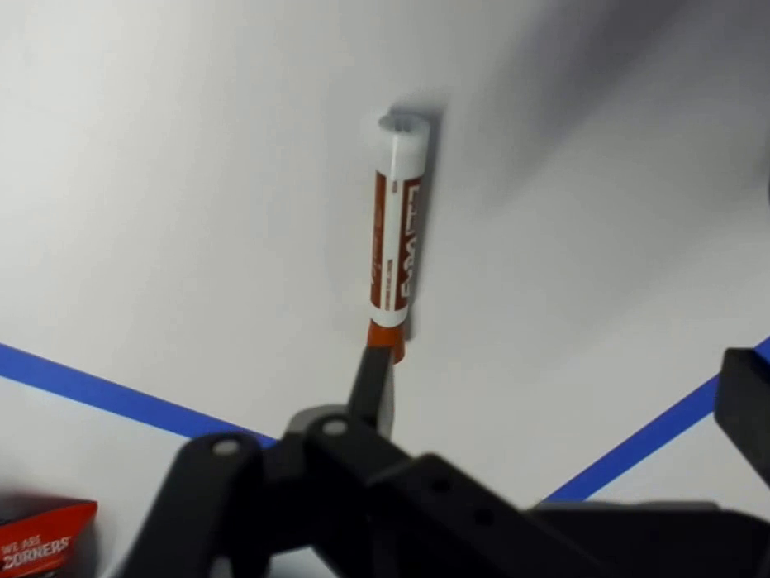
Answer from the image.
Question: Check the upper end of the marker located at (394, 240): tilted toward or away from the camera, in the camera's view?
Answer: toward the camera

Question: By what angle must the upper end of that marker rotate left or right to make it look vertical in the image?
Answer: turn it left by 5°

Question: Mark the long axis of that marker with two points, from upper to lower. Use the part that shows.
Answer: (404, 114) and (384, 361)

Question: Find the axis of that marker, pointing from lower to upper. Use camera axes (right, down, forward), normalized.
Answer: (0.05, -0.75, -0.65)

